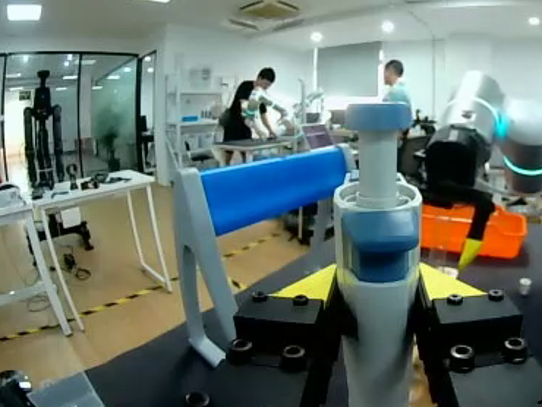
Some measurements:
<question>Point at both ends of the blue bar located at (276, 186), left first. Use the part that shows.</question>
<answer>(207, 205) and (347, 166)</answer>
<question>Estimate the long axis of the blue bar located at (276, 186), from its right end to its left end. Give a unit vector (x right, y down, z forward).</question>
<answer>x=-0.73, y=0.24, z=-0.64</answer>
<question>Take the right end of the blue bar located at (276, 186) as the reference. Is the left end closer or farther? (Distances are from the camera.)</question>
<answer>Closer</answer>
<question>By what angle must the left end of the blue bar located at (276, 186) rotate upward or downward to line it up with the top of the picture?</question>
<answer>Turn it up by 16 deg</answer>
